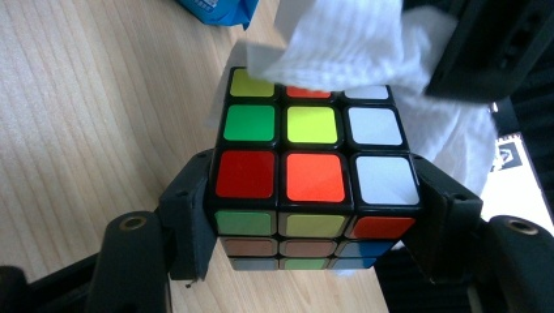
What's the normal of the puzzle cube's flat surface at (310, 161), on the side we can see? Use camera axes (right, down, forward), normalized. (0.03, -0.56, -0.83)
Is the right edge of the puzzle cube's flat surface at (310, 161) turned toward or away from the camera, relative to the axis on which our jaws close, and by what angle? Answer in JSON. {"direction": "away", "degrees": 1}
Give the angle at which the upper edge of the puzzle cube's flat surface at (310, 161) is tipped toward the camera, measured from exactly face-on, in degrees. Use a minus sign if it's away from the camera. -33
